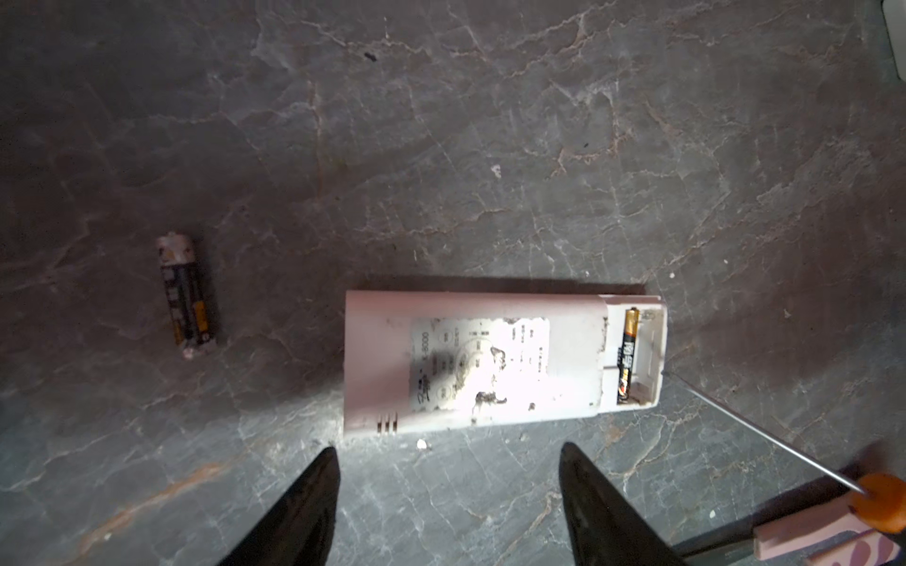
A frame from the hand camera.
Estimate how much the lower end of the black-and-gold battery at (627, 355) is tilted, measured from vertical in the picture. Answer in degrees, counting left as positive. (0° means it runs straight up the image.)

7

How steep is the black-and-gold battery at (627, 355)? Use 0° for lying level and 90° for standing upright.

0°

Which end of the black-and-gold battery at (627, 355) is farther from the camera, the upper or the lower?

lower

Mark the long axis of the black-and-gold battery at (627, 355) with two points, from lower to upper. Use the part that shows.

(621, 403) and (633, 307)

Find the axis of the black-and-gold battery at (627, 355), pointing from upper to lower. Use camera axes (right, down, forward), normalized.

x=-0.07, y=0.99, z=0.10

